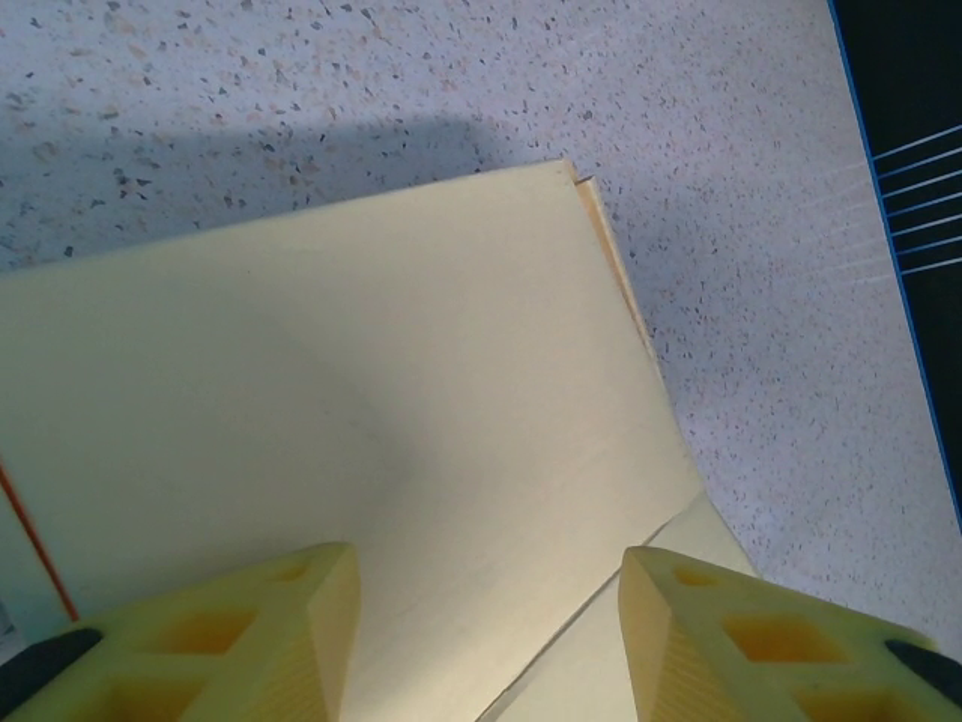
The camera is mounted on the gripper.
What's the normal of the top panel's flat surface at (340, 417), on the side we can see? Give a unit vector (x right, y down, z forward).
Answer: [0.59, -0.21, -0.78]
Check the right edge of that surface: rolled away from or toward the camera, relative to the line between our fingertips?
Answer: Away.
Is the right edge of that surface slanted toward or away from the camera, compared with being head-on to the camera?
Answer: Away.
